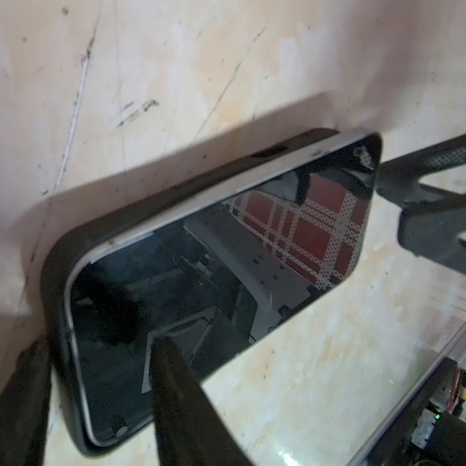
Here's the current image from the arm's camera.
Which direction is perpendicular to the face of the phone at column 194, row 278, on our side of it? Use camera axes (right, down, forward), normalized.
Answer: [0.75, 0.33, -0.57]
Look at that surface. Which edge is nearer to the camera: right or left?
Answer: left
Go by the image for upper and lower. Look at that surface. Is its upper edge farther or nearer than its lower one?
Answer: nearer
